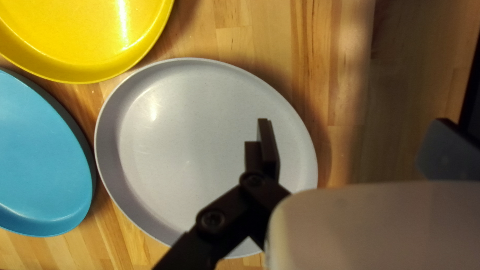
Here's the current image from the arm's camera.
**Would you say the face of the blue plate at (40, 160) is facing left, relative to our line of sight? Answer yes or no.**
Yes

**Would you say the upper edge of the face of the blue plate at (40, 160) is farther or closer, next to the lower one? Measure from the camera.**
Closer

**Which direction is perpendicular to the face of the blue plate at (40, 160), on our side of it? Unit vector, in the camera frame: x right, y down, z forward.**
[-0.15, 0.40, -0.90]

